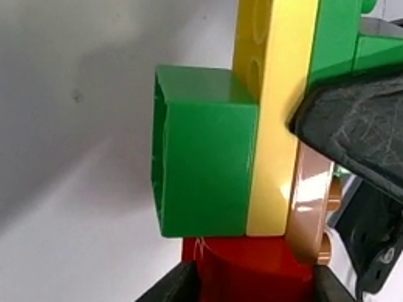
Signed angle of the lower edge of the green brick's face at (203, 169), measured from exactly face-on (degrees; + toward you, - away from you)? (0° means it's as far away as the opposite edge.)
-22

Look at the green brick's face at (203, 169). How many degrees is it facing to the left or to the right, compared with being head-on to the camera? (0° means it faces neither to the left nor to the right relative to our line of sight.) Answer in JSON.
{"direction": "right", "degrees": 5}

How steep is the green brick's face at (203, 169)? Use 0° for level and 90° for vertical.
42°

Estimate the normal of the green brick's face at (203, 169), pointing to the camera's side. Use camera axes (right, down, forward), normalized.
[0.08, 0.35, -0.93]

